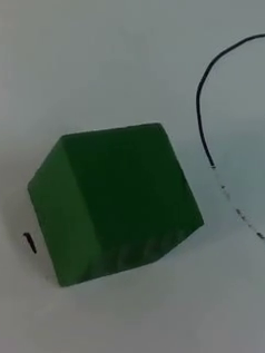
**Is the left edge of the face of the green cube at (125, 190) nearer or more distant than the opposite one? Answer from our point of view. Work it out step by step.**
Normal (right, down, forward): (0.37, -0.44, -0.82)
Result: Nearer

